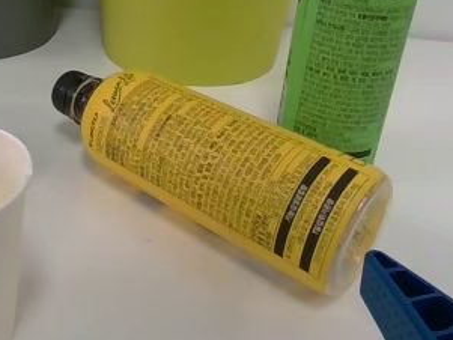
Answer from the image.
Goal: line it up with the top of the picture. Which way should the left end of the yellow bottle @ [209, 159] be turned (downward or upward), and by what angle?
turn it 27 degrees down
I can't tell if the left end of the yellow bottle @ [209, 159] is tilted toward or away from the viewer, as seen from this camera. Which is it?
away
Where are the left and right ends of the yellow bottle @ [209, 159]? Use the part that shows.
[56, 83] and [373, 242]
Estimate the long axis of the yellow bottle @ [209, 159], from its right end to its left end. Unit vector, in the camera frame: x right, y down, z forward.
(-0.80, -0.40, 0.44)
